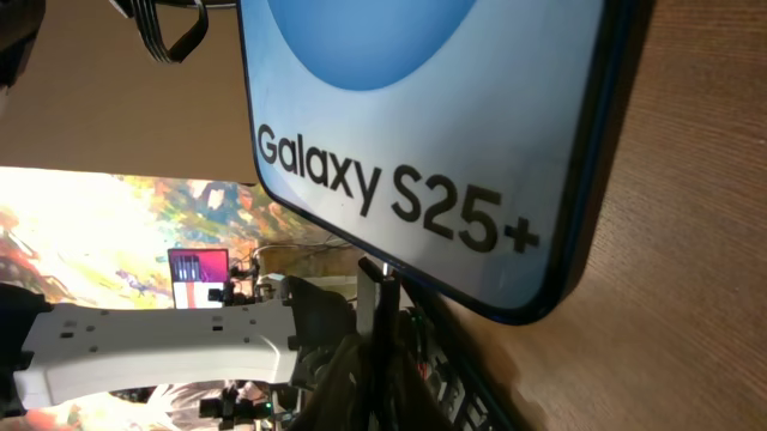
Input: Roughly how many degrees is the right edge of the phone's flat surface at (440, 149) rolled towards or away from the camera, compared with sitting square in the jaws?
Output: Towards by 45°
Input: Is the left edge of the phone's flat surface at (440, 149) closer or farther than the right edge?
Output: Farther
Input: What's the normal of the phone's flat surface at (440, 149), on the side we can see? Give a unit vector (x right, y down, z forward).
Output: x=-0.71, y=0.23, z=-0.67
